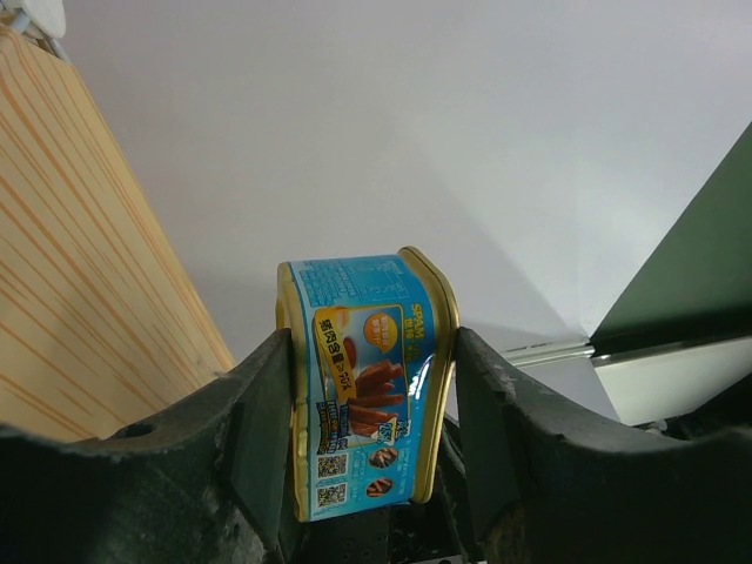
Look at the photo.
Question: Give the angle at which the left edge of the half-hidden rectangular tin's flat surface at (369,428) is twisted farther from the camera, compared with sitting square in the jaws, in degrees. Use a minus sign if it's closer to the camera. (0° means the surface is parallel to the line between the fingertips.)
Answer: -15

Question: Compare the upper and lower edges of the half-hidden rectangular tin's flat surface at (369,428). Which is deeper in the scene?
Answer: the lower edge

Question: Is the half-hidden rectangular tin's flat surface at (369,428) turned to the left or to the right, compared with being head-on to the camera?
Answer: to the right

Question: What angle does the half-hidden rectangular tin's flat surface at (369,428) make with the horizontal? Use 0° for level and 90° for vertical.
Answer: 83 degrees

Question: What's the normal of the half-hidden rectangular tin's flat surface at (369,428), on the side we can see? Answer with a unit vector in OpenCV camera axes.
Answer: [0.26, 0.43, -0.87]

